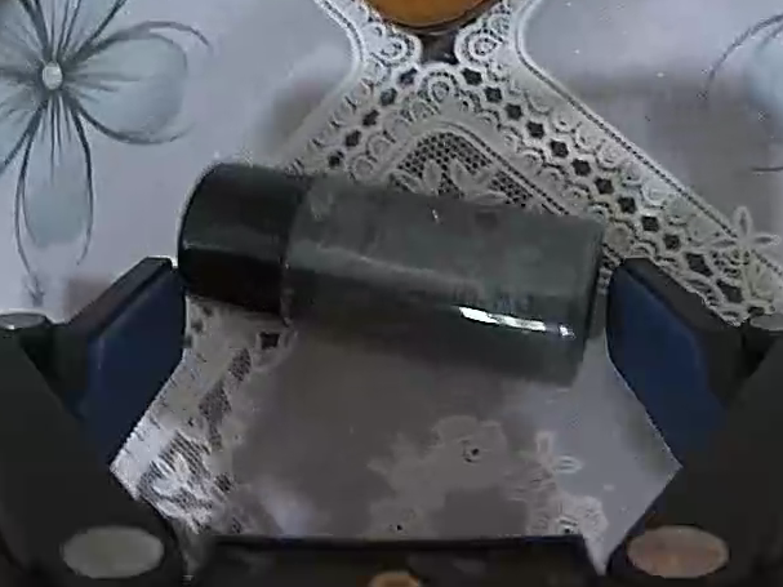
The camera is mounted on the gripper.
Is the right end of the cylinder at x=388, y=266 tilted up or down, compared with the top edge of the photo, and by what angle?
down by 12 deg
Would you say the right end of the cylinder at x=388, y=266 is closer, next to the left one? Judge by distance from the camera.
yep
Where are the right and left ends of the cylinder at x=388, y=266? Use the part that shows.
x=595, y=306 and x=182, y=219
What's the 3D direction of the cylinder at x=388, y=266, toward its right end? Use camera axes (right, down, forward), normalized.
(0.96, 0.21, -0.20)
